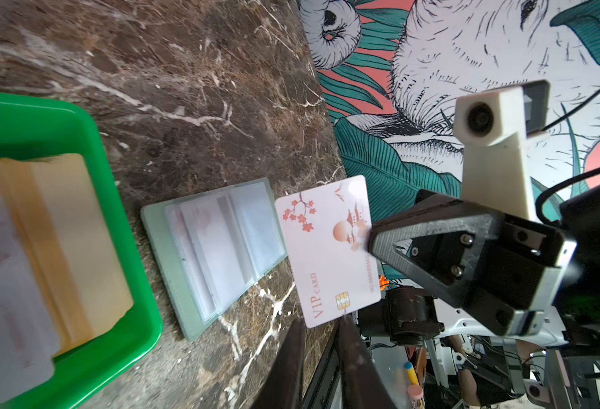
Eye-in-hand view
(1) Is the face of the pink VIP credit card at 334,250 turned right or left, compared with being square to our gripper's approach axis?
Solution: right
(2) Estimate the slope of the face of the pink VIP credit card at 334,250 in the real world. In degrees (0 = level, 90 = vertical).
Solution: 57 degrees
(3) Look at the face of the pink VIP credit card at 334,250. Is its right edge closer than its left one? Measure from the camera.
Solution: no
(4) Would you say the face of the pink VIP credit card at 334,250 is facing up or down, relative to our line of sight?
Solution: down
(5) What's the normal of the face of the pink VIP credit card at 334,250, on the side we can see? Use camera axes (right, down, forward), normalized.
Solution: [0.11, 0.20, -0.97]
